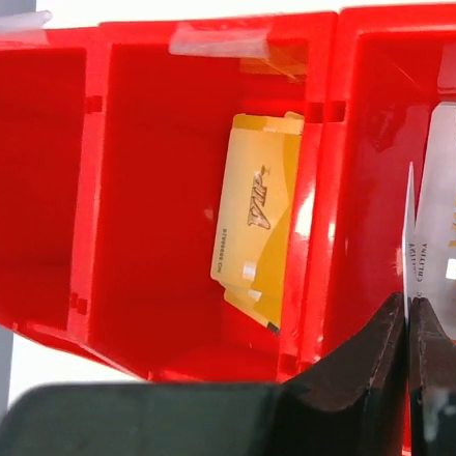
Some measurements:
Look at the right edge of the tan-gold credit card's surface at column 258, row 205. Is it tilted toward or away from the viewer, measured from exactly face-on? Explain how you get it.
Normal (right, down, forward): x=-0.71, y=-0.02, z=-0.70
Result: toward the viewer
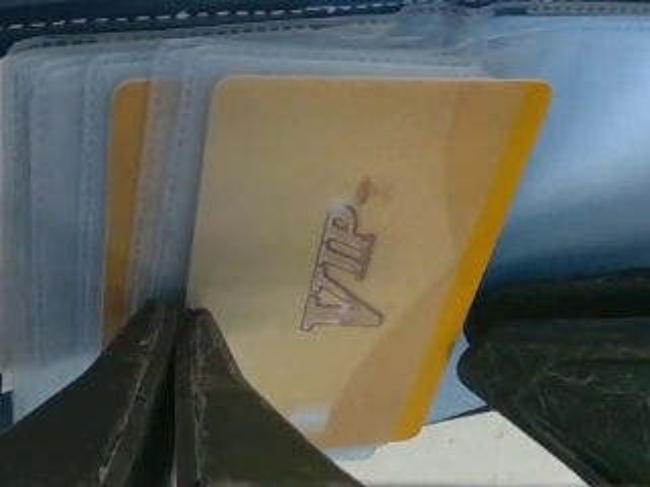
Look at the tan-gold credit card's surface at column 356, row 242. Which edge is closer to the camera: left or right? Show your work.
Normal (right, down, forward): x=0.38, y=0.55, z=-0.75
Result: the left edge
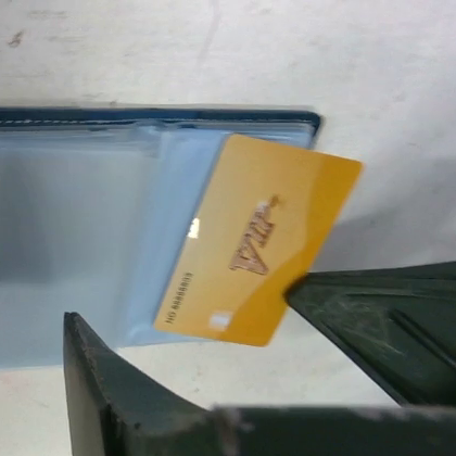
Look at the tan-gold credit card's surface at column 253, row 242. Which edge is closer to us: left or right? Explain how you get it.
Normal (right, down, forward): x=0.38, y=0.41, z=-0.83
Result: the left edge
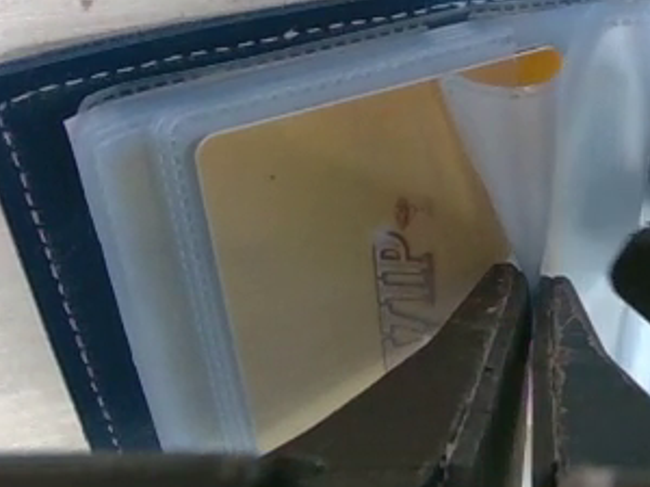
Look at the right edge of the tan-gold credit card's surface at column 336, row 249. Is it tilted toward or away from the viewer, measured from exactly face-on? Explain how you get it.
Normal (right, down, forward): x=0.26, y=0.52, z=-0.82
Result: away from the viewer
